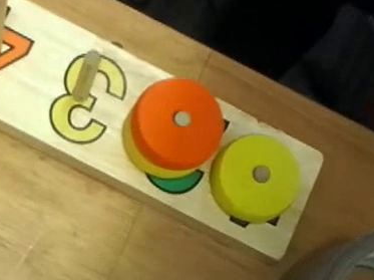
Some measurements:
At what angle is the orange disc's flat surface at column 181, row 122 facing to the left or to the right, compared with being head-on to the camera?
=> to the right by 18 degrees
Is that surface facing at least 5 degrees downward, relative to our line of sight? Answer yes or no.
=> no
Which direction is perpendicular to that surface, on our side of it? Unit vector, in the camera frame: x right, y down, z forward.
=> [0.31, -0.28, -0.91]
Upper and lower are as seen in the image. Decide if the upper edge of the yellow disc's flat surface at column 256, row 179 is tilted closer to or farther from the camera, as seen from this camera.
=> farther from the camera
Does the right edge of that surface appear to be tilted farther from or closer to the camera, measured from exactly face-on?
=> farther from the camera
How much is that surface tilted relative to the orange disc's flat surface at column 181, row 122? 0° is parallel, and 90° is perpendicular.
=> 3 degrees
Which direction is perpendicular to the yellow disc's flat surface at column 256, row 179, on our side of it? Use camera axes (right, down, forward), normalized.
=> [0.32, -0.33, -0.89]
